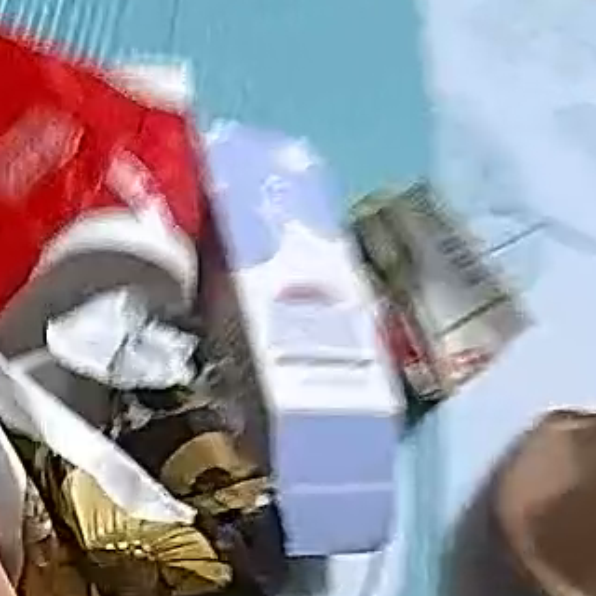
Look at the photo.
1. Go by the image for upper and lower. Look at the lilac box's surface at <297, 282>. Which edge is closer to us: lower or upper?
Lower.
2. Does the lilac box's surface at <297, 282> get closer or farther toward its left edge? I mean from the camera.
Closer.
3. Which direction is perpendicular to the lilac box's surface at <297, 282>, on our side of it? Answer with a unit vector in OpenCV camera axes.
[0.43, -0.55, -0.71]
